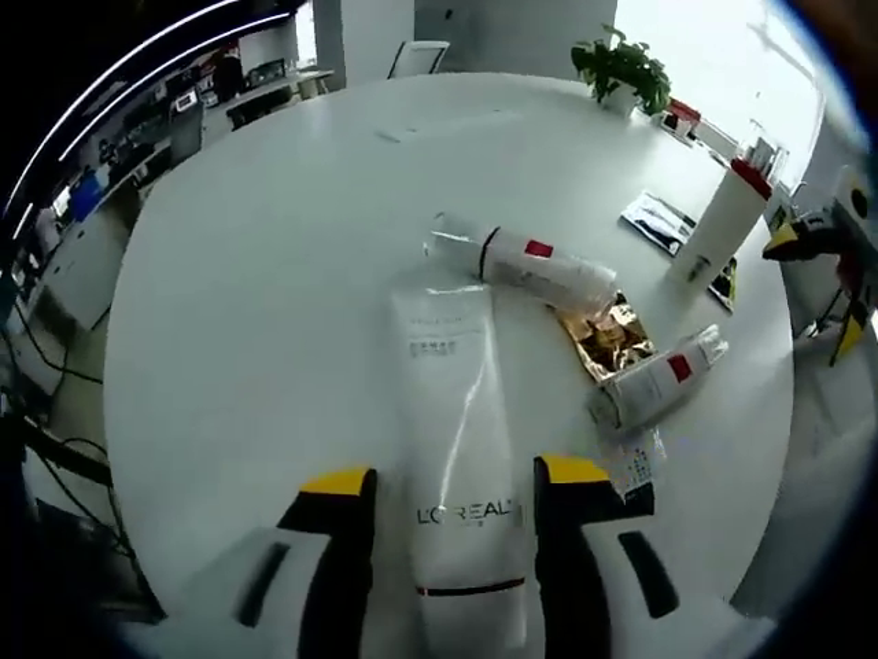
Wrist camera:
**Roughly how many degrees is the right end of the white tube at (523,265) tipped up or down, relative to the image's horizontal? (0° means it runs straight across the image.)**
20 degrees down.

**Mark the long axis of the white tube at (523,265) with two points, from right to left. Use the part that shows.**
(614,302) and (430,234)

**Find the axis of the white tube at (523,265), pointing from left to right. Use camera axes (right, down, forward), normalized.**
[0.88, 0.38, -0.30]

